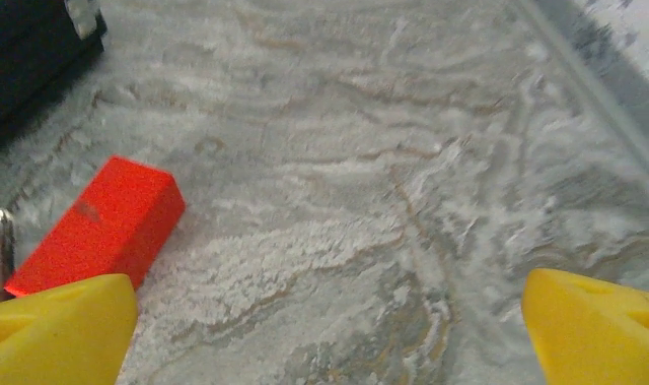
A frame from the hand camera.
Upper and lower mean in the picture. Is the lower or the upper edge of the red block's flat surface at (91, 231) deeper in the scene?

The upper edge

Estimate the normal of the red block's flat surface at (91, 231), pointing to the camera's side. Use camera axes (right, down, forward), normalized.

[0.08, -0.50, -0.86]

